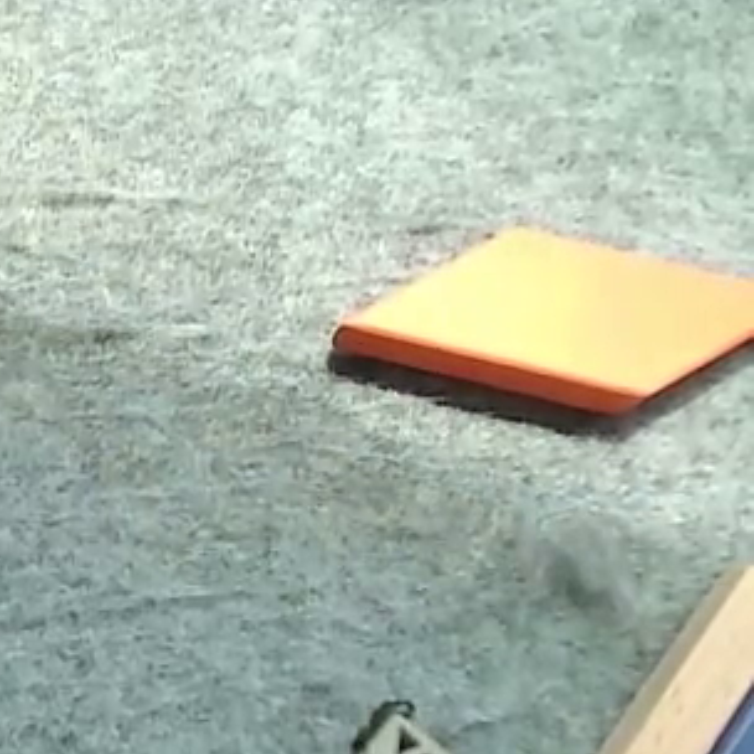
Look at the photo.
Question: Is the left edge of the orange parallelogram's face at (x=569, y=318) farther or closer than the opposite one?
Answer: Closer

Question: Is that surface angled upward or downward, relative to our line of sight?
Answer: Up

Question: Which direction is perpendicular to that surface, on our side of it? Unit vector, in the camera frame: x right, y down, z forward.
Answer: x=0.31, y=-0.40, z=-0.86

